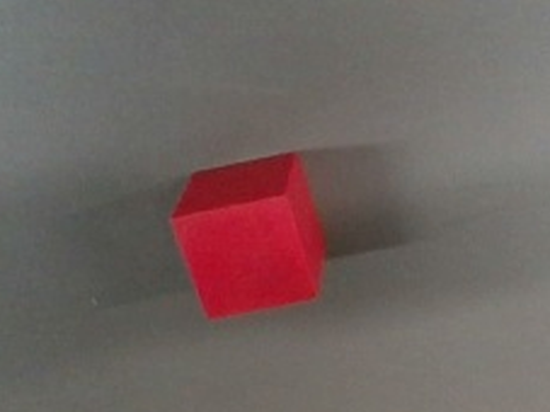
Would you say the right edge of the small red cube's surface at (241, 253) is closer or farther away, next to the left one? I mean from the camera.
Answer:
Closer
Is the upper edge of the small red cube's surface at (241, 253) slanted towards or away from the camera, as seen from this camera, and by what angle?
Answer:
24° towards the camera
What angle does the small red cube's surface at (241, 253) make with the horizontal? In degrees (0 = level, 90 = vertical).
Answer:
2°
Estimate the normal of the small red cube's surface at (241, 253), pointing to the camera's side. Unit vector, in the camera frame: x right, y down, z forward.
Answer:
(-0.12, 0.36, -0.92)
